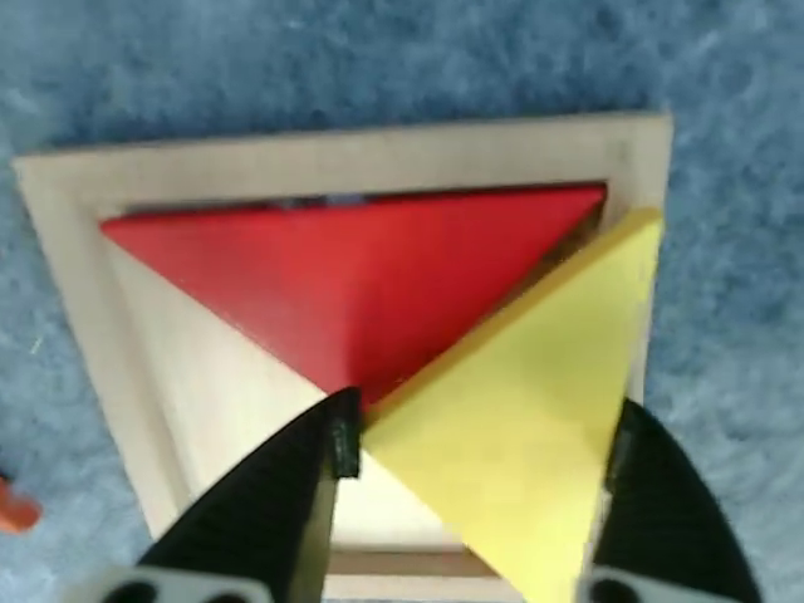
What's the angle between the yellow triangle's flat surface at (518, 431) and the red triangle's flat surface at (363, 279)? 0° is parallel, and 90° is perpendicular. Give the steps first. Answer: Normal (right, down, forward): x=-0.02, y=0.39, z=-0.92
Other normal: x=-0.10, y=0.43, z=-0.90
Result: 5 degrees.
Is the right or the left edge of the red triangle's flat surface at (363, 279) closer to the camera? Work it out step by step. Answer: Normal (right, down, forward): x=-0.10, y=0.43, z=-0.90
Result: Right.
